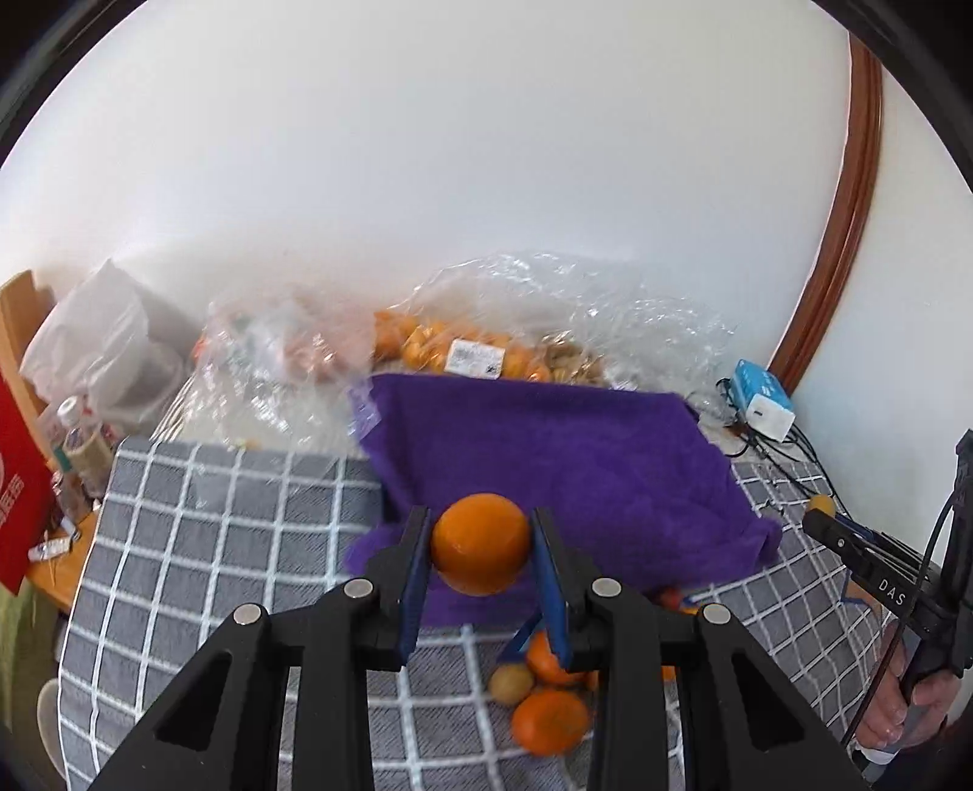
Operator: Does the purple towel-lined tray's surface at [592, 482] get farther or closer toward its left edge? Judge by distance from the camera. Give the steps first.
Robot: Normal (right, down, forward): [0.19, -0.79, -0.59]
Result: Closer
